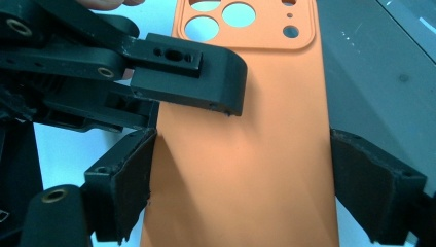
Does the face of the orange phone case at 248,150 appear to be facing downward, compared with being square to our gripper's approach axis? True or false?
False.
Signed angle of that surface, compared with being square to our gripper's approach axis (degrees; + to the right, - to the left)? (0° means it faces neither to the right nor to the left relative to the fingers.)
-2
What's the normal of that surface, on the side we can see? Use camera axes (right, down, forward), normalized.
[-0.03, -0.25, -0.97]
